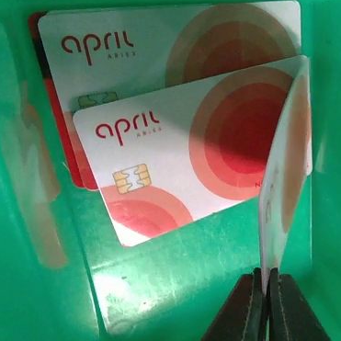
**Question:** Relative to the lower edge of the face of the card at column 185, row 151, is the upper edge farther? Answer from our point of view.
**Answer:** no

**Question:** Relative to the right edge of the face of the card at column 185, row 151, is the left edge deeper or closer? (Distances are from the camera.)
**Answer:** closer

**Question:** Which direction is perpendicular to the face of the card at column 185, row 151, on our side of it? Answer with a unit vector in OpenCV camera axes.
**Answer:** (0.26, 0.32, -0.91)

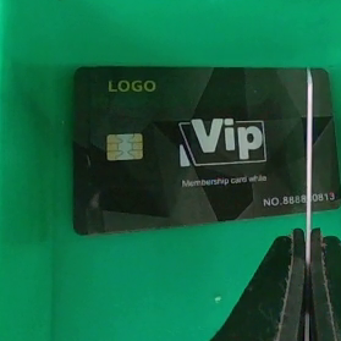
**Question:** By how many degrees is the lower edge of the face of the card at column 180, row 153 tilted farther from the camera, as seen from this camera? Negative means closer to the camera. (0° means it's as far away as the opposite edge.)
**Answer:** -8

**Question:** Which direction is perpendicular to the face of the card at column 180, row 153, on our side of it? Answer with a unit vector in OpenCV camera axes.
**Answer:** (0.08, -0.10, -0.99)

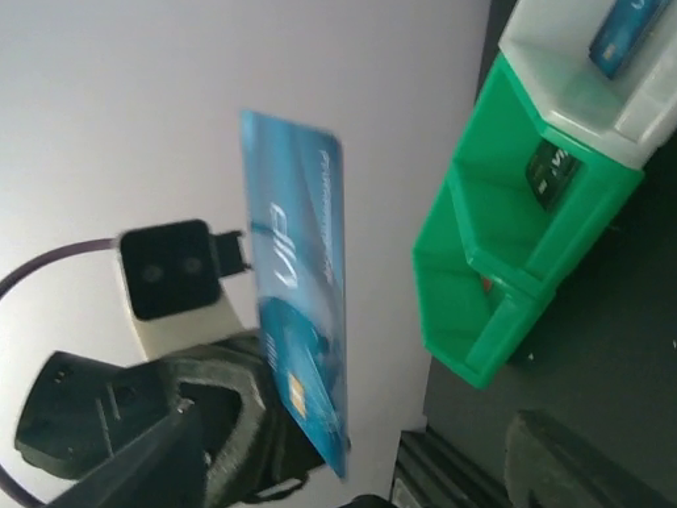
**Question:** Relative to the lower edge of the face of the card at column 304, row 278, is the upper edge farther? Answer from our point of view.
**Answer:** no

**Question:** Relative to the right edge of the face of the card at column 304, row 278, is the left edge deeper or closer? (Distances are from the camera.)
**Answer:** deeper

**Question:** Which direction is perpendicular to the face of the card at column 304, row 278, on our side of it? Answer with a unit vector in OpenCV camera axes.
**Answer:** (-0.85, 0.20, -0.48)

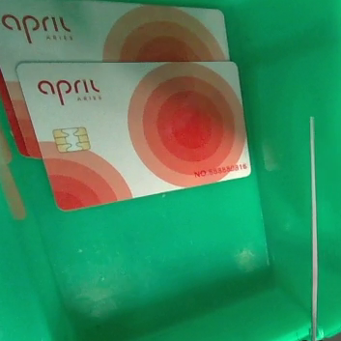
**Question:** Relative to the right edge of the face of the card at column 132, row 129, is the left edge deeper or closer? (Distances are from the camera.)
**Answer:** closer

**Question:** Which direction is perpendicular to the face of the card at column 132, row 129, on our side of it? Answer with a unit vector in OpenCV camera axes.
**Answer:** (0.27, 0.07, -0.96)

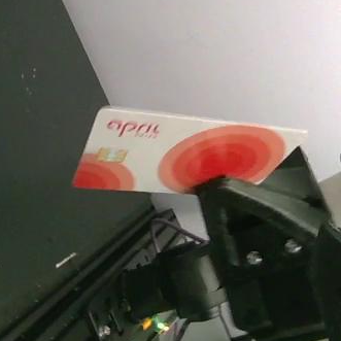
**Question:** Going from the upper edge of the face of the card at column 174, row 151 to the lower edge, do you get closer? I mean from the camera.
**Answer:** no

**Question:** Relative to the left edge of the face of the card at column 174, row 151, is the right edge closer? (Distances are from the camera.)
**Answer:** no

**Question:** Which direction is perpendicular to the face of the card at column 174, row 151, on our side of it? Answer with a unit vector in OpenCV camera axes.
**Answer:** (0.20, 0.82, -0.54)

